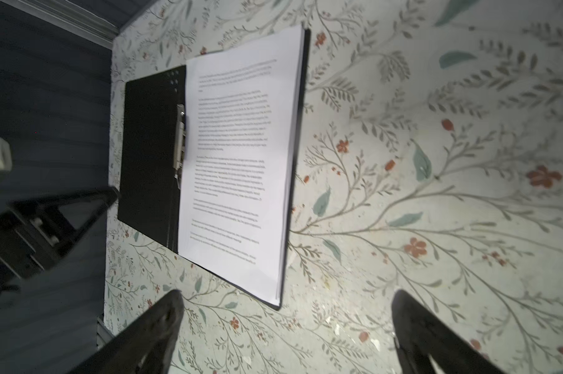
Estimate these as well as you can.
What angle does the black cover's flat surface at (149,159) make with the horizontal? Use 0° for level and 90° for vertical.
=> 0°
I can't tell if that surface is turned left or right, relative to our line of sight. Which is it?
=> Left
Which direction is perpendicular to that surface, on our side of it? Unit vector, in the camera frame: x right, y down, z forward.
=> [-0.57, 0.00, -0.82]
